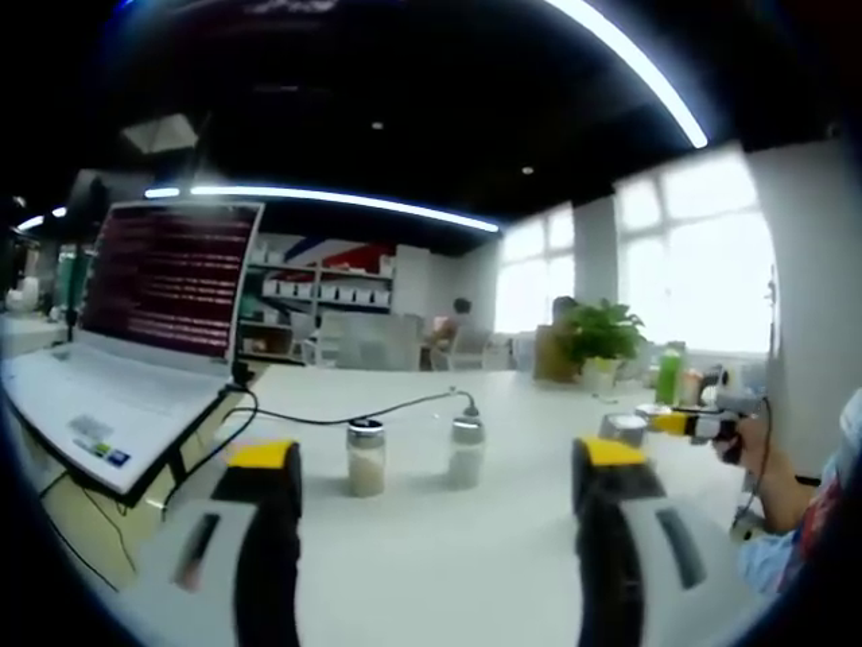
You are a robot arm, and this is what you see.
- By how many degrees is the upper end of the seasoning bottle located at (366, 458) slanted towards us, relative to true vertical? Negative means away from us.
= -2
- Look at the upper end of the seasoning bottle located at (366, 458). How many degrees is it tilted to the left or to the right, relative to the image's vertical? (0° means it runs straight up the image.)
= 1° left
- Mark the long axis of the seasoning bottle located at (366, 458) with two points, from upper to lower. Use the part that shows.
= (365, 419) and (367, 496)
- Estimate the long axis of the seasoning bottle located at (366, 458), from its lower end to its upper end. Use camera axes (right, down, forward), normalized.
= (0.05, -1.00, 0.05)
